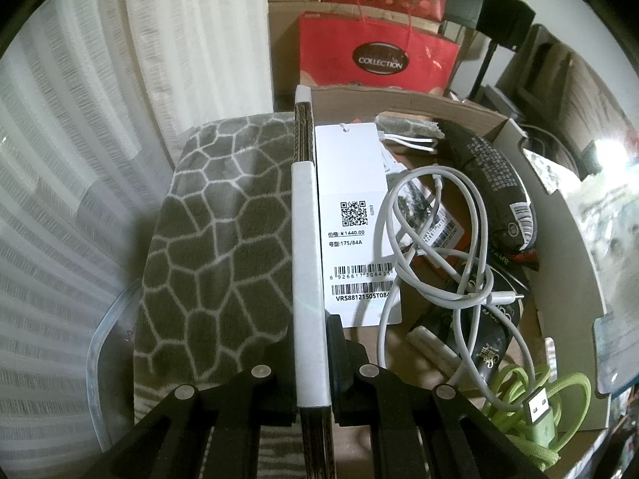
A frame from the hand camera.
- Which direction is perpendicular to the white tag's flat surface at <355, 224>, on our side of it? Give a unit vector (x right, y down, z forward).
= x=-0.14, y=-0.21, z=-0.97
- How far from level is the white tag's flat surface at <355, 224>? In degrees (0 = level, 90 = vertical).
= 19°
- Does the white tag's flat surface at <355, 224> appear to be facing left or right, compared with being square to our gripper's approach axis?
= left
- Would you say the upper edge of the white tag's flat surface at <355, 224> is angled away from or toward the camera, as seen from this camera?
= away
